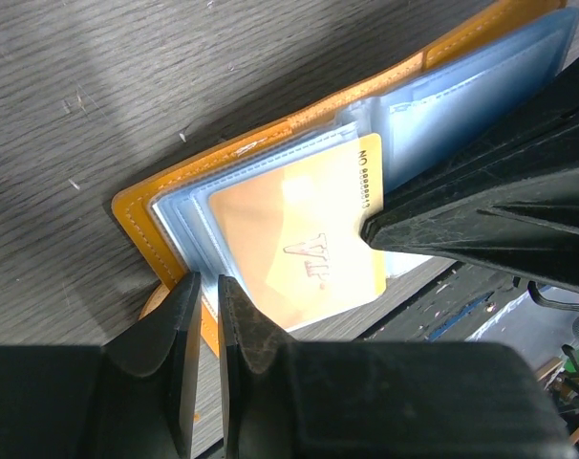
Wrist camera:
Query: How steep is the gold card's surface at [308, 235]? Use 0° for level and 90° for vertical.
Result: 20°
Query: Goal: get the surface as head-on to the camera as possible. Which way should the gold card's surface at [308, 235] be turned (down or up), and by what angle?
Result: turn it up by 41°
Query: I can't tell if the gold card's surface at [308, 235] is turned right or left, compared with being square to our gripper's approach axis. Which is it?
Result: right
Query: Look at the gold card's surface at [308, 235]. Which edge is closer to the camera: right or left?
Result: the left edge
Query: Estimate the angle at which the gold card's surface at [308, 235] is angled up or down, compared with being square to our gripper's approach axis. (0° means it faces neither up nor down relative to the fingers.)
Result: up by 12°
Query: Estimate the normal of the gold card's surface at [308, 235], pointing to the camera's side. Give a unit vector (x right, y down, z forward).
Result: (0.32, 0.60, -0.73)
